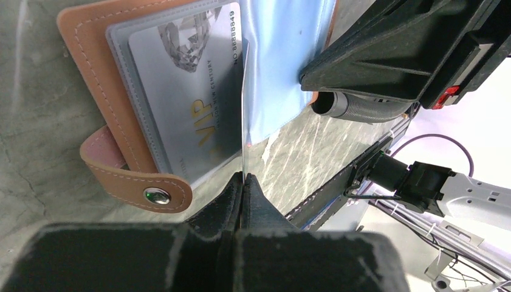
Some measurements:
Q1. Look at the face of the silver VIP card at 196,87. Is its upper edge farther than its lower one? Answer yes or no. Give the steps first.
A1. Normal (right, down, forward): x=0.75, y=0.45, z=-0.49
Result: no

